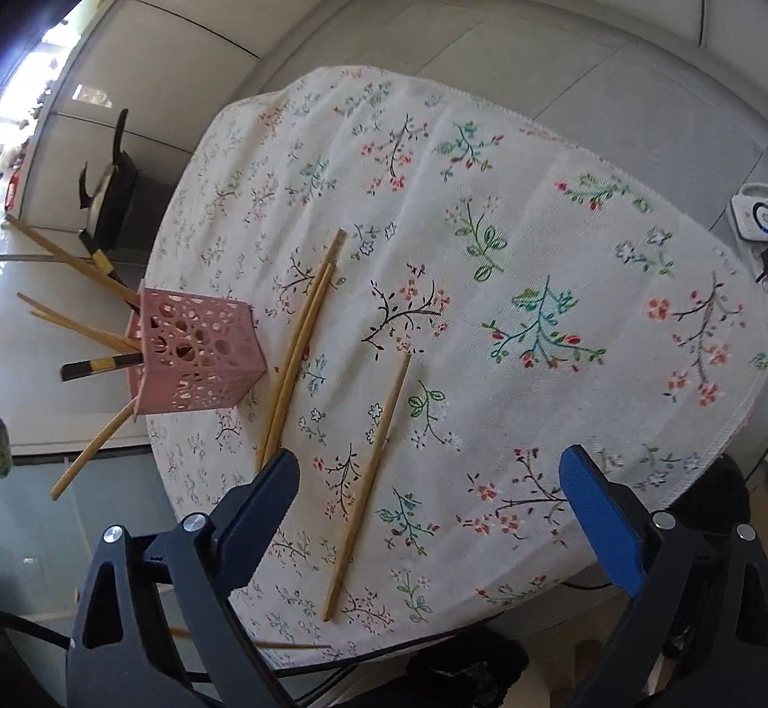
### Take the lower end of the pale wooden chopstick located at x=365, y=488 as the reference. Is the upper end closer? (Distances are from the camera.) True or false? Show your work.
Ends: upper x=408, y=353; lower x=325, y=622
Axis, lower to upper (right, down, forward): x=0.30, y=-0.94, z=-0.15
Result: true

